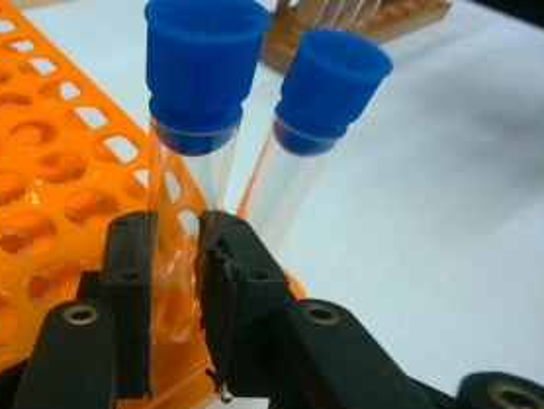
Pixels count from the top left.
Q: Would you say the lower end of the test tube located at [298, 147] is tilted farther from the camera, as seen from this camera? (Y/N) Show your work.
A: Ends: lower [251, 243]; upper [354, 36]
Axis, upper to lower (right, down, forward): x=-0.30, y=0.63, z=0.71
Result: Y
